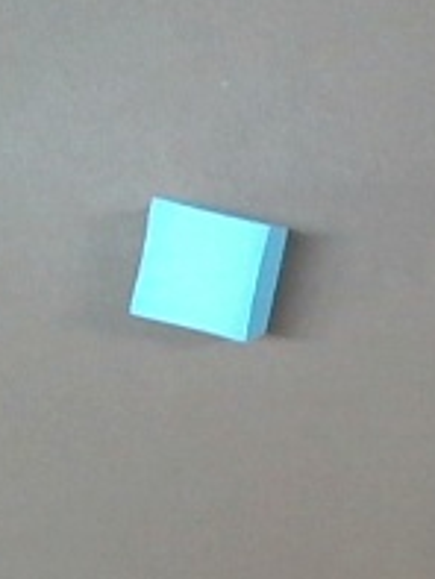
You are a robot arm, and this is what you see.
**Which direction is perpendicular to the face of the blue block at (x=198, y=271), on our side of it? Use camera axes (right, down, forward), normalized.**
(-0.20, 0.05, -0.98)

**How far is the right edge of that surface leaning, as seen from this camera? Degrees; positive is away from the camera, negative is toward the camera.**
-13

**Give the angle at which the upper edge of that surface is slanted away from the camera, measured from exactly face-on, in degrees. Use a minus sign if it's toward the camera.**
-2

